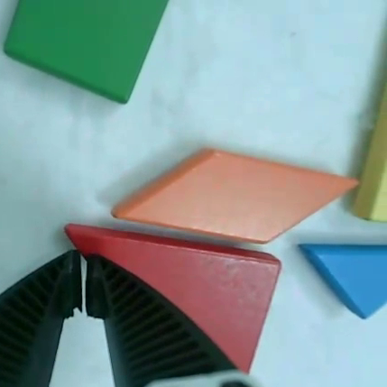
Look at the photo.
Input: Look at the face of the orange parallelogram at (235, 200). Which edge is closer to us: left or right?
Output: The left edge
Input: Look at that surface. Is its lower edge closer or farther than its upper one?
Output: Farther
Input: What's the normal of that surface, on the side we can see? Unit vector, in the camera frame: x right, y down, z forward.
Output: x=0.29, y=0.25, z=-0.93
